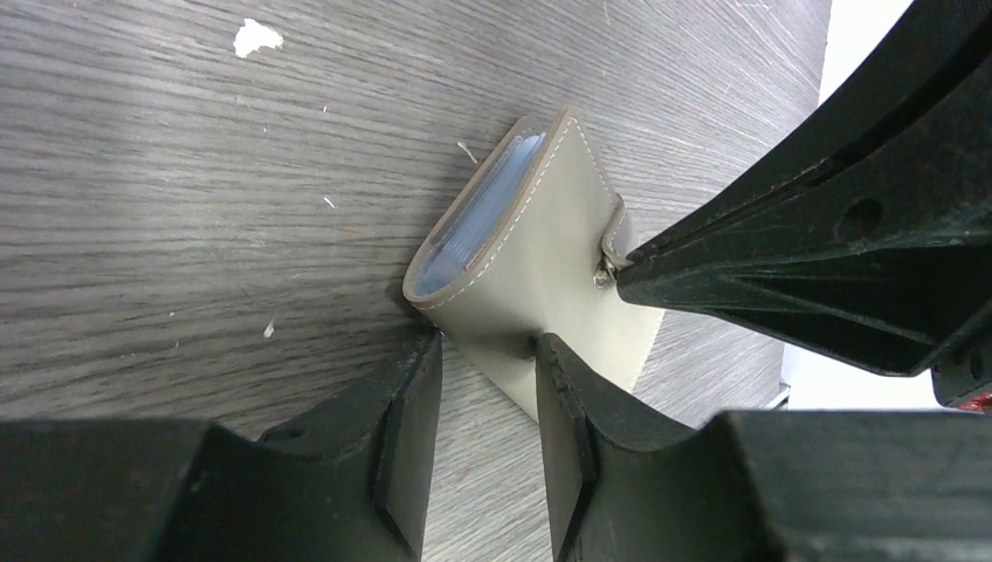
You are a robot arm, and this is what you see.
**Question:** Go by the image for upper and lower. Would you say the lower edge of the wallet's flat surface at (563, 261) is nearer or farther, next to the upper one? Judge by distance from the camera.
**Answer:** farther

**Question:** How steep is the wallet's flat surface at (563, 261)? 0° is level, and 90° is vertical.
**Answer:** 2 degrees

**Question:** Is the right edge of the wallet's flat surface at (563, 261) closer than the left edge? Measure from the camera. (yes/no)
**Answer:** no

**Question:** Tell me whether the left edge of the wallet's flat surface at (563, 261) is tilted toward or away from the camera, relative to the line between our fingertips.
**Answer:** toward

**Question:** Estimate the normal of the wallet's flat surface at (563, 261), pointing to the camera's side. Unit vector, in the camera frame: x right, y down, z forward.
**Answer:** [0.73, 0.15, -0.67]

